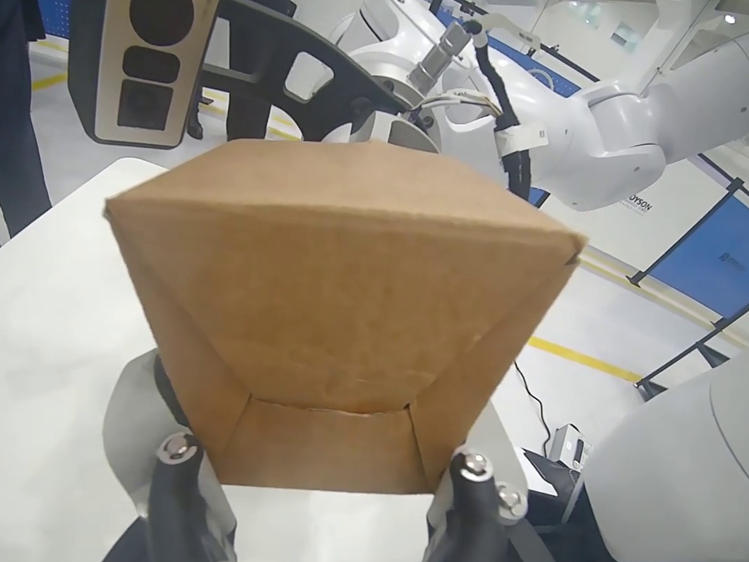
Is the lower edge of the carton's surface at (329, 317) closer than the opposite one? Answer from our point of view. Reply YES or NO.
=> NO
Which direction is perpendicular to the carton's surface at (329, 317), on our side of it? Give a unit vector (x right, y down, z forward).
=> (0.07, 0.54, -0.84)
